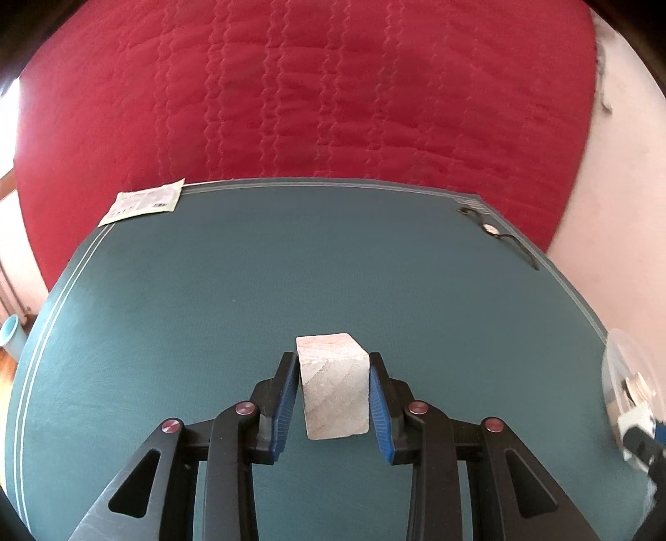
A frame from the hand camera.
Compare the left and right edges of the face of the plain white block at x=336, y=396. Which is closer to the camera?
left
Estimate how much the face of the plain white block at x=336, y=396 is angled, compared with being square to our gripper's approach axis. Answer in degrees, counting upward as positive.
13
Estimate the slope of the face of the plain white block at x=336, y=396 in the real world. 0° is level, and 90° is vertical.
49°
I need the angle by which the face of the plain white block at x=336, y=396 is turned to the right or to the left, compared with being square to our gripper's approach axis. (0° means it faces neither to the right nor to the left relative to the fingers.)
right by 10°
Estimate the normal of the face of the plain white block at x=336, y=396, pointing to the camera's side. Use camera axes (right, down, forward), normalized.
x=0.17, y=-0.04, z=-0.99
